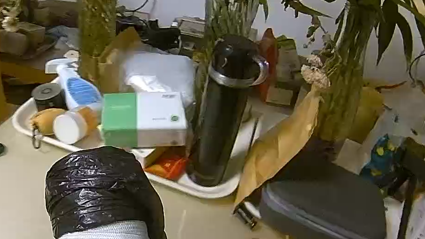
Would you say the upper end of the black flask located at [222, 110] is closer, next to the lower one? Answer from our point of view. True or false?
true

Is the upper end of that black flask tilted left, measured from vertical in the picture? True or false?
false

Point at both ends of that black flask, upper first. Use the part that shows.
[243, 36] and [198, 184]

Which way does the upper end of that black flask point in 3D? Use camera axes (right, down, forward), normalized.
x=0.24, y=-0.78, z=-0.57

